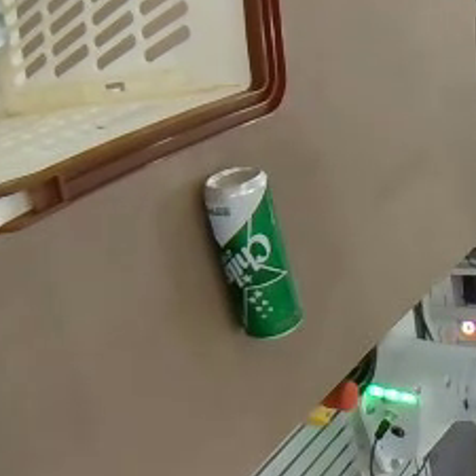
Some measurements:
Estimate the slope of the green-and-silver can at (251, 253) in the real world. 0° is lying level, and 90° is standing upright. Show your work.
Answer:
Ends: upper (229, 168); lower (276, 337)
Axis, lower to upper (right, down, forward): x=-0.26, y=-0.89, z=-0.36
Up: x=0.79, y=0.05, z=-0.61
Result: 2°.
